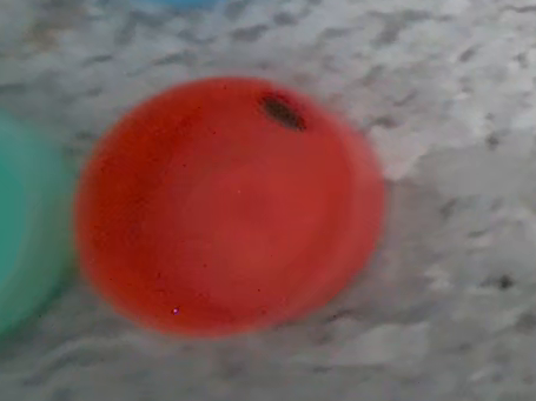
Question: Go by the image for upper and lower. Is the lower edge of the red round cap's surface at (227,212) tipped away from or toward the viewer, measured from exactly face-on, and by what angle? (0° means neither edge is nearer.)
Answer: 4 deg toward

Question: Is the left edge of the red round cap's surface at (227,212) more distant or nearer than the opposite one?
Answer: More distant

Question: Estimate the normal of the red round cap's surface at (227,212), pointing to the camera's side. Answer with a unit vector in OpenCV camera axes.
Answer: [-0.40, -0.08, -0.92]

